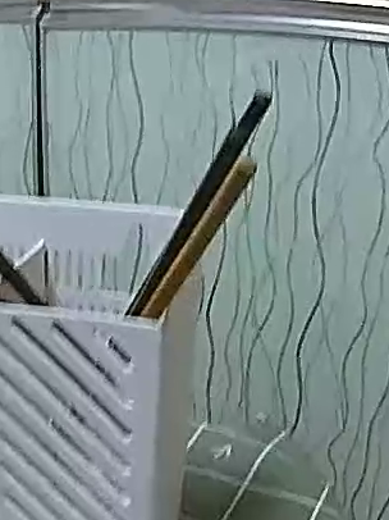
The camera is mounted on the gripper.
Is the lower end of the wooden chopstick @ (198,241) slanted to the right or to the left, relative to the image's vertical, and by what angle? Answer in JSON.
{"direction": "left", "degrees": 33}
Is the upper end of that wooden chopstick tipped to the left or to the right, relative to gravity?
right
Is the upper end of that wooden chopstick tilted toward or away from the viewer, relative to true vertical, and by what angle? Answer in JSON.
{"direction": "toward", "degrees": 25}
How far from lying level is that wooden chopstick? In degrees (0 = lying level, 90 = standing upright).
57 deg
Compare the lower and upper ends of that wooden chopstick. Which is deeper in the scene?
lower
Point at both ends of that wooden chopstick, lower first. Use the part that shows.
(146,322) and (250,161)
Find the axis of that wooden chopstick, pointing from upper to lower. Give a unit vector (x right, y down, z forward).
(-0.42, 0.64, 0.64)
